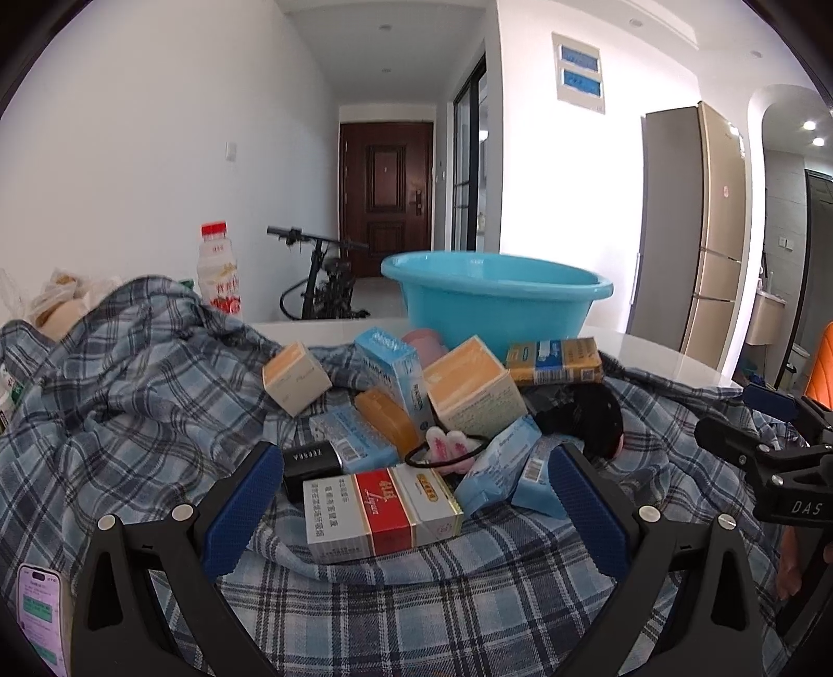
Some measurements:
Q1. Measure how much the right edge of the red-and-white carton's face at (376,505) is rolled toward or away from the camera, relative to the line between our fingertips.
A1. 1 deg toward

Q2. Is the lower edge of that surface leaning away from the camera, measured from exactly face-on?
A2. No

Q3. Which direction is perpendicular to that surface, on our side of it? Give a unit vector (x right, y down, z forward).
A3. x=-0.02, y=-0.96, z=-0.28

